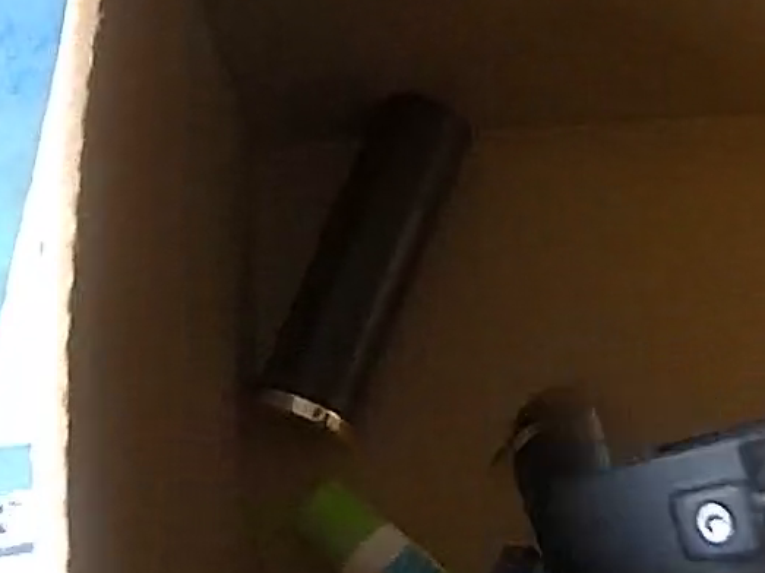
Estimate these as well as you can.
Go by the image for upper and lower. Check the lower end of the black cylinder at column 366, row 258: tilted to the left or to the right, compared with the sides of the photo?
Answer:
To the left
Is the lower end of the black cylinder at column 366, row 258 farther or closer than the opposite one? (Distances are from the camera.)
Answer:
Closer
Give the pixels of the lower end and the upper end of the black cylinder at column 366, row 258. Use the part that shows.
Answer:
column 302, row 419 and column 434, row 100
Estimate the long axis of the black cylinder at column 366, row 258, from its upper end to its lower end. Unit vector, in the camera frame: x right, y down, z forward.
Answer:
[-0.34, 0.85, -0.40]
